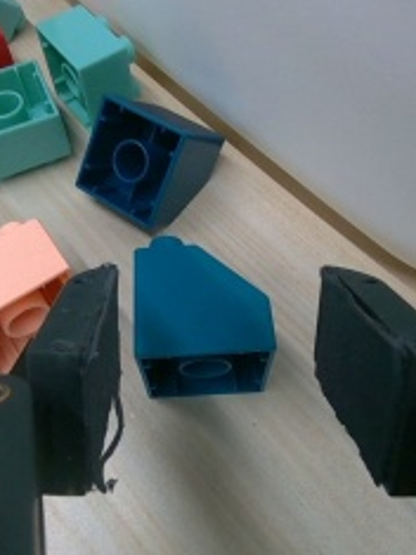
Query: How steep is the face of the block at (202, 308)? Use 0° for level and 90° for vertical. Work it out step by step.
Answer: Normal (right, down, forward): [-0.03, -0.39, -0.92]
Up: [0.00, -0.49, -0.87]
Result: 7°
